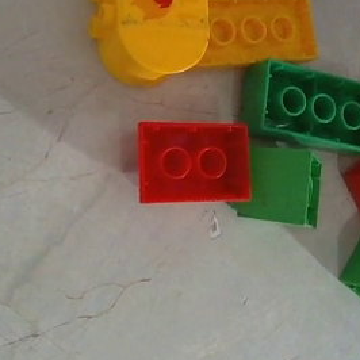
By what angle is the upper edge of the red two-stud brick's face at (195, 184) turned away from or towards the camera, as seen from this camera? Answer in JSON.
{"direction": "away", "degrees": 3}
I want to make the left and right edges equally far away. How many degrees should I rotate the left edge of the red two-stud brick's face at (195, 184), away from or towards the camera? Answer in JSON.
{"turn": "away", "degrees": 24}
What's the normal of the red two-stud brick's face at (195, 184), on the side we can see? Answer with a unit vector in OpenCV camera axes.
[0.38, -0.05, -0.92]
